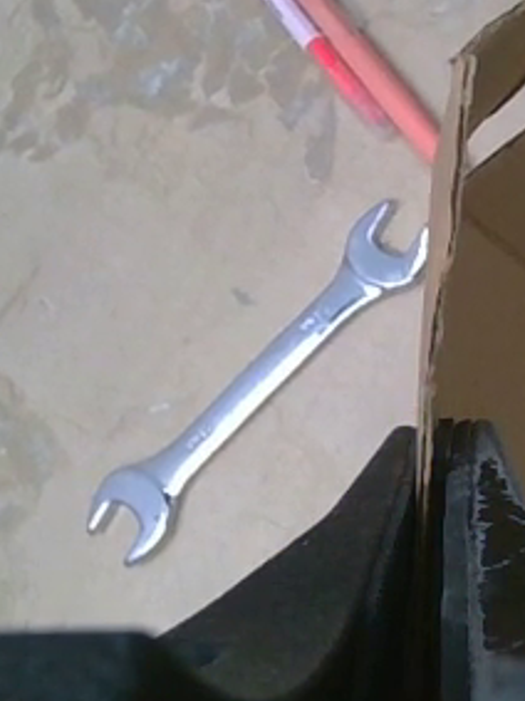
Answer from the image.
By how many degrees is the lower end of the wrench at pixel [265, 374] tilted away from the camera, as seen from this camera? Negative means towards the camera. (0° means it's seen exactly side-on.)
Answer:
18
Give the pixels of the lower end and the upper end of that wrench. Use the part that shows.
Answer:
[100, 540] and [418, 222]
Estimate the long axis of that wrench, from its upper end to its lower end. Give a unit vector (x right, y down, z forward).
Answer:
x=-0.67, y=0.69, z=0.29
